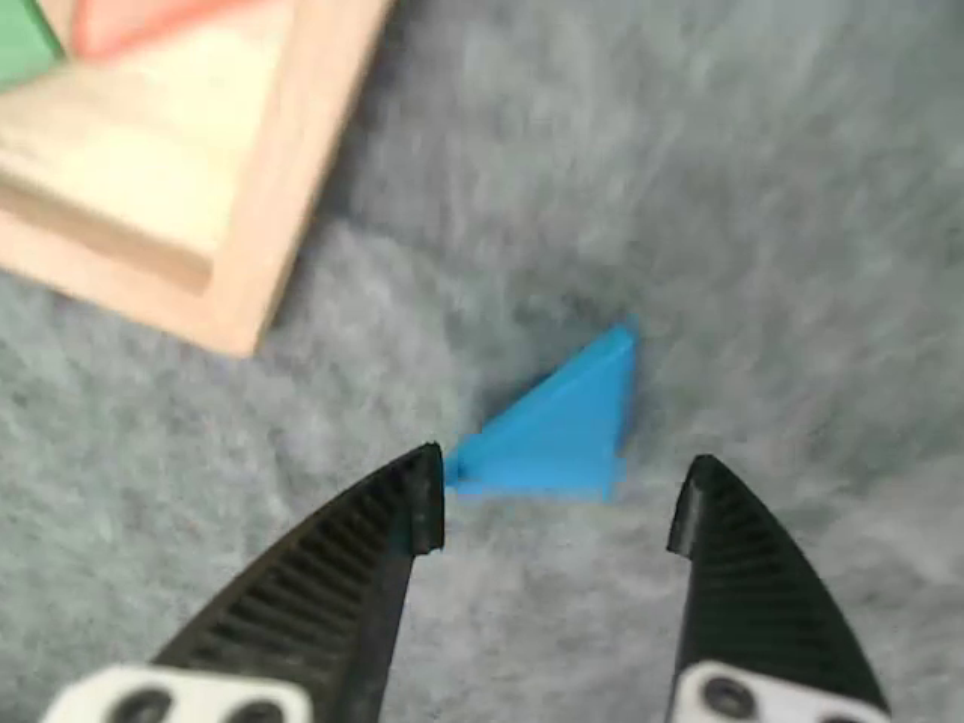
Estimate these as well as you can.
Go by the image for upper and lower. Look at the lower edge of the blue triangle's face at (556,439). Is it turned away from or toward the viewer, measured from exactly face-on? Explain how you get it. Normal (right, down, forward): (0.03, 0.49, -0.87)
Result: away
